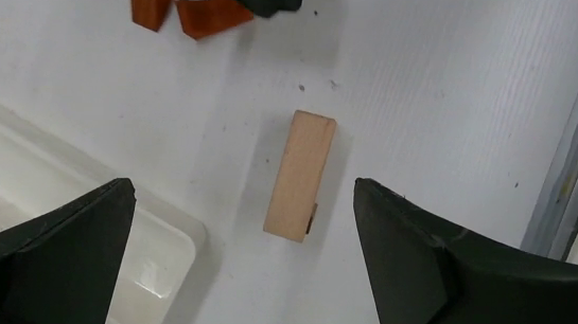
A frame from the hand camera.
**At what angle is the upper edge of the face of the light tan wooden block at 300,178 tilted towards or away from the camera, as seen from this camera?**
towards by 6°

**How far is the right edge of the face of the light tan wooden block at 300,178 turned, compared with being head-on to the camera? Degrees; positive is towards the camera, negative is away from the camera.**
5

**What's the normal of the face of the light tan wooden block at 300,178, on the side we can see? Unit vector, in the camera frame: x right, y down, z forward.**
[-0.11, 0.07, -0.99]

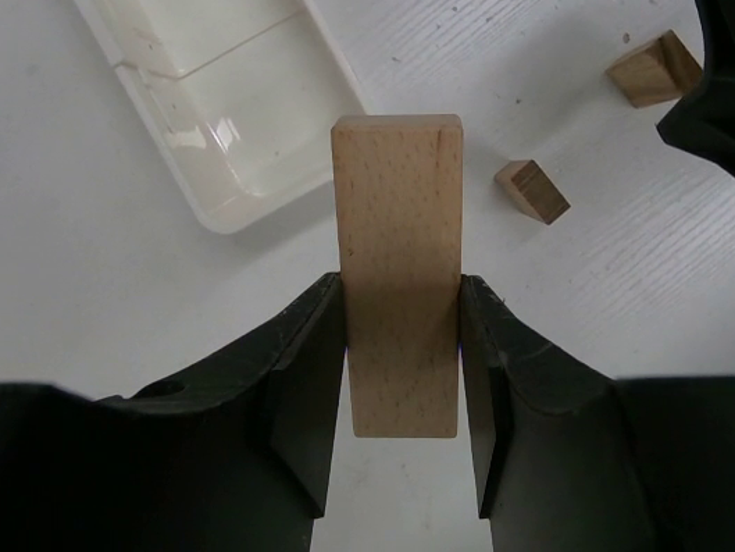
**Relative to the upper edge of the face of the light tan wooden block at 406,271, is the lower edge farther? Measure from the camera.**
yes

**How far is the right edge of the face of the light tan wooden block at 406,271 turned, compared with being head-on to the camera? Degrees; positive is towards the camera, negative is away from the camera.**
3

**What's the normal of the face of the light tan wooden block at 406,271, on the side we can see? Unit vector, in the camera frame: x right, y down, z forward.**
[-0.11, 0.45, -0.89]

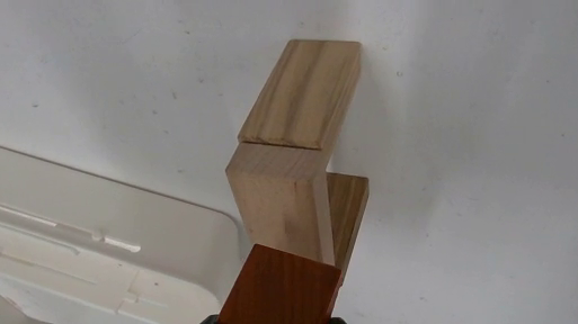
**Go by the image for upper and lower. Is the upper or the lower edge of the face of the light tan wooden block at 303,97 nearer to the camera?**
lower

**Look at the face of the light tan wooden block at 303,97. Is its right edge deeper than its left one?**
no

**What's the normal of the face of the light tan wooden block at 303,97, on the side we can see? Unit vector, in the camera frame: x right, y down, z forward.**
[-0.11, -0.73, -0.68]

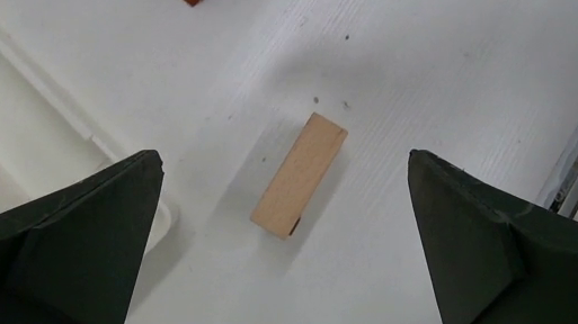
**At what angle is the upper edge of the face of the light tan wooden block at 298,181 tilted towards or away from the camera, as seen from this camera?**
away by 1°

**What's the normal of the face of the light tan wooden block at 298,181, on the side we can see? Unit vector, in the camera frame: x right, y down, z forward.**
[-0.03, -0.07, -1.00]

